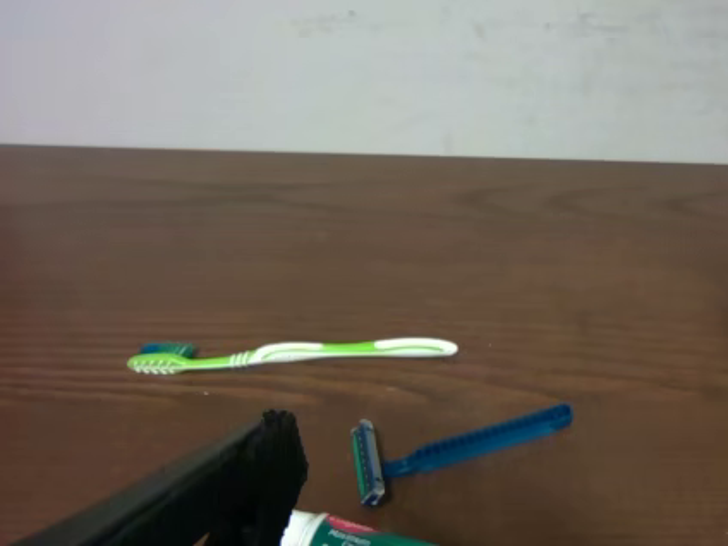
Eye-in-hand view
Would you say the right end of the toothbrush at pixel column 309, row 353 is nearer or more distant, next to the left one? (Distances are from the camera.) Nearer.
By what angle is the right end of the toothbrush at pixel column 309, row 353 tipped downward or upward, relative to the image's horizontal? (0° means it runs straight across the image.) Upward by 4°.
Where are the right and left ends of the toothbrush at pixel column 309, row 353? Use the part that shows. column 457, row 343 and column 127, row 364
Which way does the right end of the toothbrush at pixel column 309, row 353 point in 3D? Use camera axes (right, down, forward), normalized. (0.99, -0.04, -0.15)
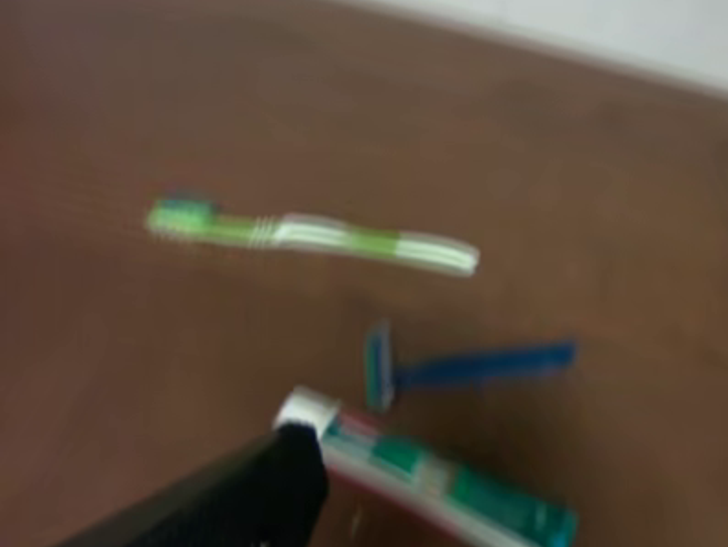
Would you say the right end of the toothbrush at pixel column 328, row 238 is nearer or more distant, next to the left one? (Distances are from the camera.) Nearer.
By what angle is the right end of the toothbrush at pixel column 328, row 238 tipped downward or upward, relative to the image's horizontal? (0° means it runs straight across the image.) Downward by 7°.
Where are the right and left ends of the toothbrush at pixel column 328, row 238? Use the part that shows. column 478, row 255 and column 147, row 217
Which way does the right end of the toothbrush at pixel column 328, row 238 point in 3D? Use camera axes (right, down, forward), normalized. (0.98, 0.12, -0.13)
